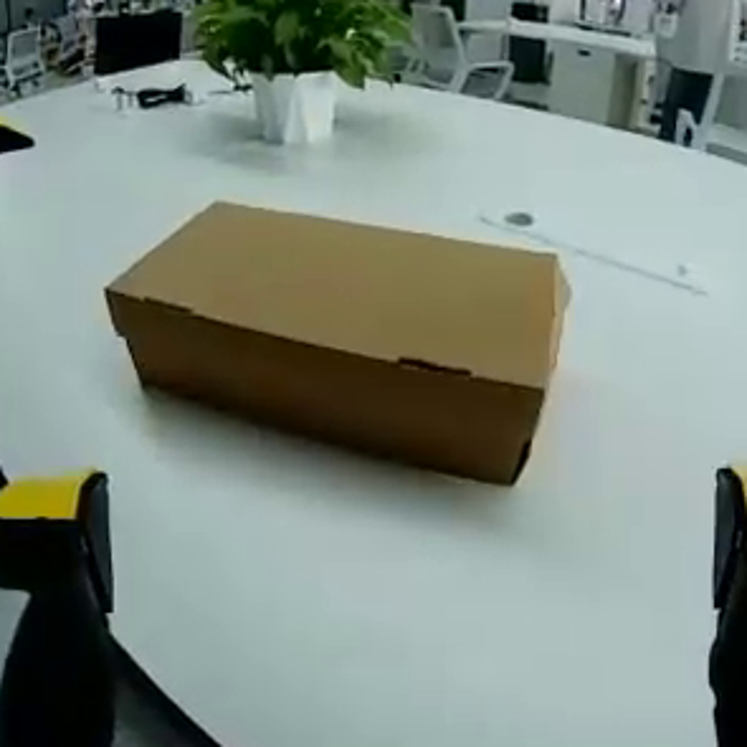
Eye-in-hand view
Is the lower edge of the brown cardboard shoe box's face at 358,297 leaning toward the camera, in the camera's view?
Yes
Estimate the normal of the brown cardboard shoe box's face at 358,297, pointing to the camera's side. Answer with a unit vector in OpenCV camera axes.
x=-0.02, y=-0.73, z=-0.68
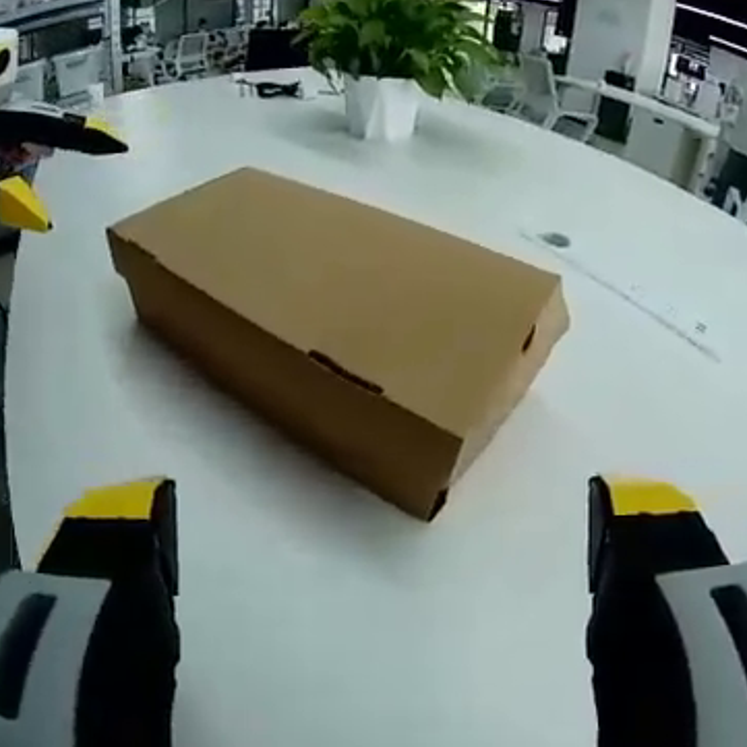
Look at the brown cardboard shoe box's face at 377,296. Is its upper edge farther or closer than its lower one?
Farther
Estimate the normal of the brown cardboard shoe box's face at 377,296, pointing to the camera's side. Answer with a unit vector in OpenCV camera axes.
x=0.03, y=-0.68, z=-0.73
